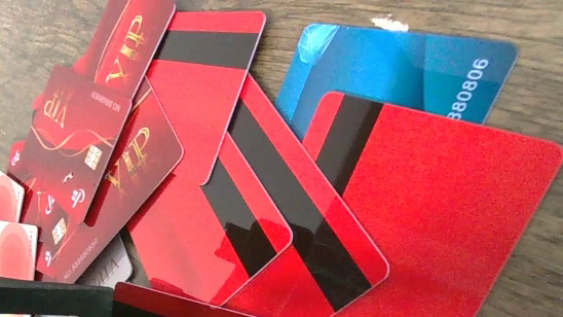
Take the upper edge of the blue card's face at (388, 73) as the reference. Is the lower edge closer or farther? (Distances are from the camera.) Closer
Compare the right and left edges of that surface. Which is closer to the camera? Right
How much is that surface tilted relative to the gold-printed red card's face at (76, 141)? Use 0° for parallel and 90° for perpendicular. 3°
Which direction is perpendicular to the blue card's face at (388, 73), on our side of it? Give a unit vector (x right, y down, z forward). (-0.54, -0.27, -0.80)
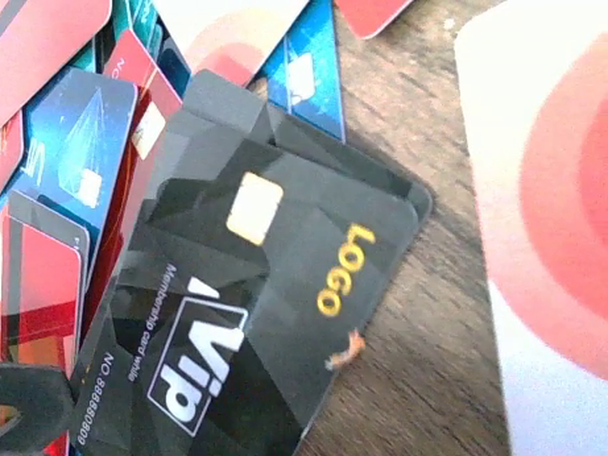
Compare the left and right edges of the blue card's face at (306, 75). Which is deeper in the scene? Left
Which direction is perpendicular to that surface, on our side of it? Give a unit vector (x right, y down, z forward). (-0.55, -0.15, -0.82)
